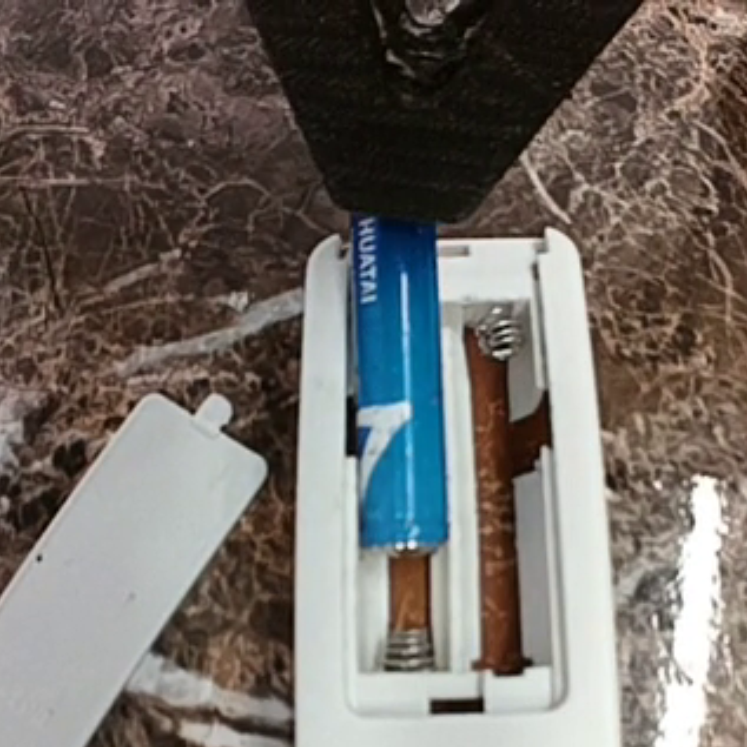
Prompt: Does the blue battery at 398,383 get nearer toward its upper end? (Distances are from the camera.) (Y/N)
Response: N

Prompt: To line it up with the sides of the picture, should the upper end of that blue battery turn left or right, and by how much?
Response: Turn it 2° right

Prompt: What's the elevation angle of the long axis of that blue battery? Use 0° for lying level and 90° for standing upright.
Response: 17°

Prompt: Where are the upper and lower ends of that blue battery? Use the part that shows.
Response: 394,215 and 404,551

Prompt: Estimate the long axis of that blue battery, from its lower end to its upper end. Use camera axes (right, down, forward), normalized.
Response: x=-0.03, y=-0.98, z=0.20

